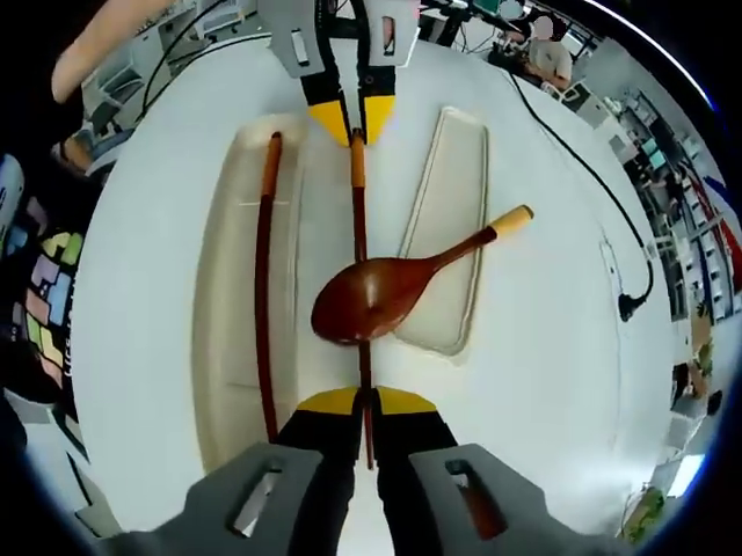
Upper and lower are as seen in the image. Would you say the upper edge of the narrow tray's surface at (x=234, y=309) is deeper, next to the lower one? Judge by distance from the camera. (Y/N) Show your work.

Normal (right, down, forward): (0.17, -0.29, -0.94)
Result: Y

